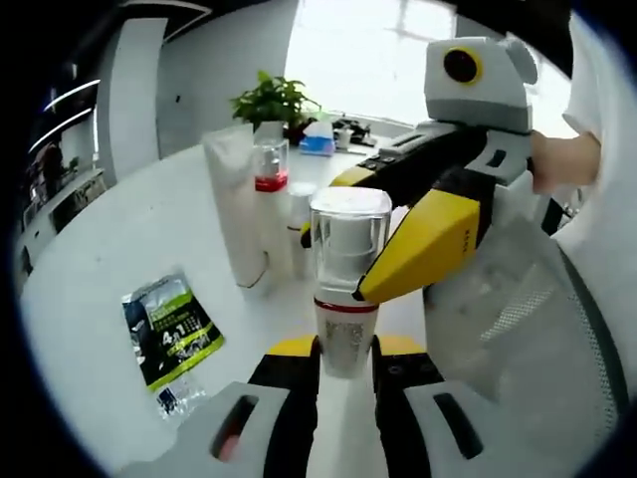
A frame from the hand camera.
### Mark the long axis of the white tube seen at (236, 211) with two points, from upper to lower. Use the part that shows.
(228, 127) and (255, 294)

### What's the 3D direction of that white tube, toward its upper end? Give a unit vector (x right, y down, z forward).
(0.04, -0.82, -0.57)

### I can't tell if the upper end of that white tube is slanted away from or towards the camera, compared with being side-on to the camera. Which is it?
towards

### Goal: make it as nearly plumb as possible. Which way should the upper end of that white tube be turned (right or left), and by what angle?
turn it right by 1°

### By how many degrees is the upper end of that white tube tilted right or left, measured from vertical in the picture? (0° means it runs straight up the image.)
left by 9°

